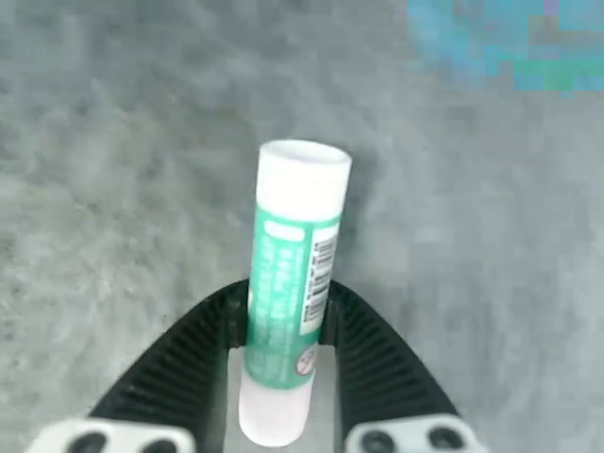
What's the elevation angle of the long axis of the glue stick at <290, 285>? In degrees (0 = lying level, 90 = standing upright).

2°

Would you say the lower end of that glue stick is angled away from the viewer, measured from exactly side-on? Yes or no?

yes

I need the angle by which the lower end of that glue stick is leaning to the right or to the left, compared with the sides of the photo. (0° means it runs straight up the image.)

to the left by 6°

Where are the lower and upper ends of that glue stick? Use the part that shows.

<272, 447> and <306, 140>

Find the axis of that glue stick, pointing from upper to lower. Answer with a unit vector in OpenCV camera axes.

[-0.11, 0.92, 0.38]

